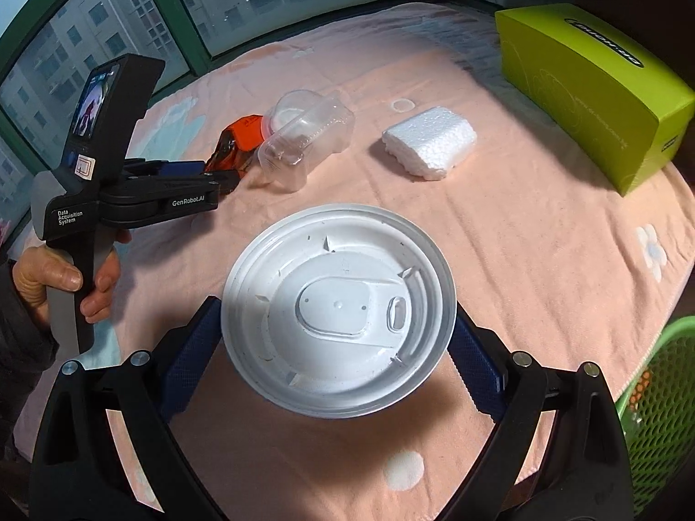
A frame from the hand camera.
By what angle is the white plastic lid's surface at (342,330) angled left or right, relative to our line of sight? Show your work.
Normal (right, down, forward): x=-0.09, y=-0.45, z=-0.89
Result: 6° left.
